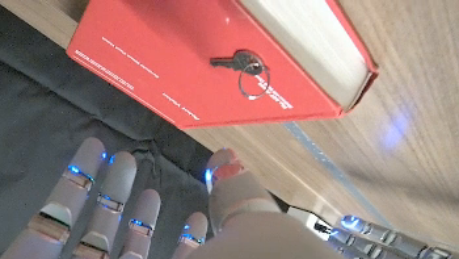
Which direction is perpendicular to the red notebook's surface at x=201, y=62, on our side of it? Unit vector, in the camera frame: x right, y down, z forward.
[-0.38, 0.88, -0.30]
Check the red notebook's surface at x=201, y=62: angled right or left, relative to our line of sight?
Left
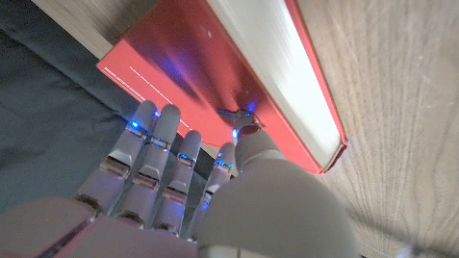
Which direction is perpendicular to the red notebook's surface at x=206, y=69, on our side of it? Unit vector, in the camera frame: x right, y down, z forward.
[-0.48, 0.82, -0.33]
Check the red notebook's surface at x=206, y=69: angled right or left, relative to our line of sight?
Left
